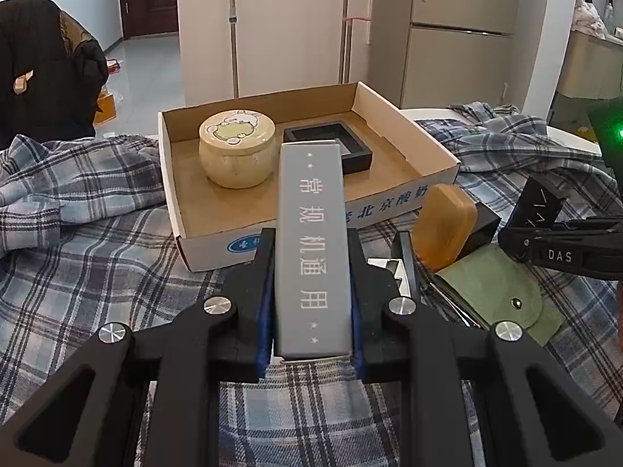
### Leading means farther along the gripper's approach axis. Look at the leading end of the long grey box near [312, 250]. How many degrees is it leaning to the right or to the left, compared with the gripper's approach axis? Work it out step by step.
Ends: upper [309, 140]; lower [315, 359]
Axis, lower to upper (right, down, forward): [-0.02, -0.88, 0.48]
Fingers: [-0.02, -0.49, 0.87]
Result: 1 deg left.

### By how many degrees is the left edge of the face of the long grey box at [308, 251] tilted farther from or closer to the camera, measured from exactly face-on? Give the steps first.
Normal (right, down, forward): [0.01, -0.48, -0.88]
Result: 0 deg.

